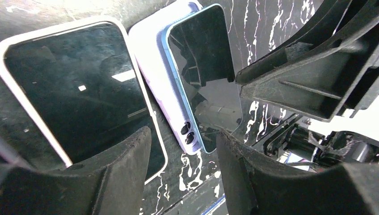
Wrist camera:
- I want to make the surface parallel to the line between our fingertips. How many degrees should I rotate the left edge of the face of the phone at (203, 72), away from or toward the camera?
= turn it away from the camera by 39 deg
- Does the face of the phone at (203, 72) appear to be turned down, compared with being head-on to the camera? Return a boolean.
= true
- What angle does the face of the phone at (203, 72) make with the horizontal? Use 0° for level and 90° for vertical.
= 3 deg
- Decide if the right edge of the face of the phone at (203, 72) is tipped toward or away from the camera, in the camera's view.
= away
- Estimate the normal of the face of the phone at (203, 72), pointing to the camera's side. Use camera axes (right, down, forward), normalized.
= x=0.64, y=0.30, z=-0.71
